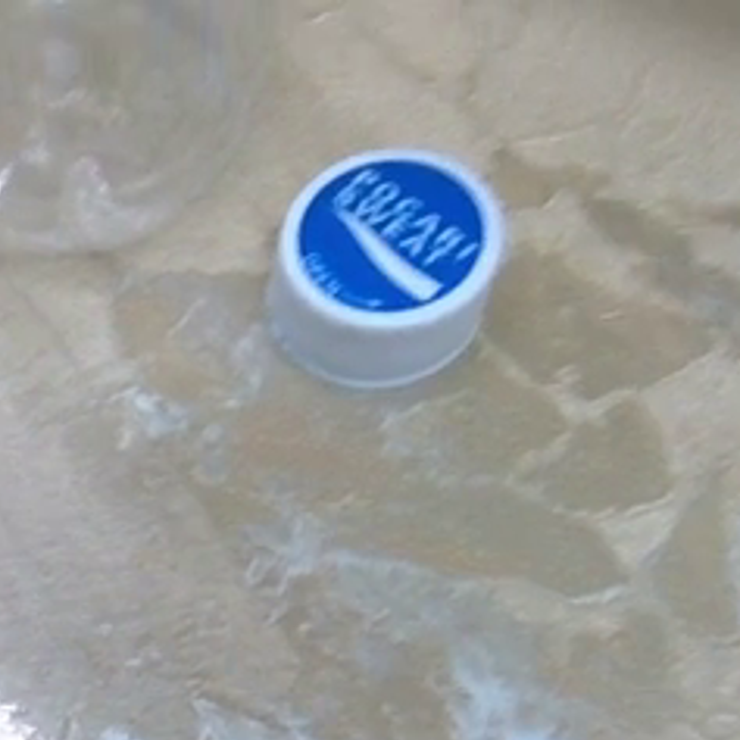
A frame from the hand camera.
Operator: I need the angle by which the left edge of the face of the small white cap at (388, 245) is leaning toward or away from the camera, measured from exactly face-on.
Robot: Toward the camera by 8 deg.
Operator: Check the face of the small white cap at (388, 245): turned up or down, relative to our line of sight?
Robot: Up.
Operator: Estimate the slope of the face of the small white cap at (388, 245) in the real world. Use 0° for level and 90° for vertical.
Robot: 2 deg.
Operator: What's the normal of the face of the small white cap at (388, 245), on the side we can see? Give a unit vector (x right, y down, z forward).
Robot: x=0.11, y=-0.49, z=-0.86
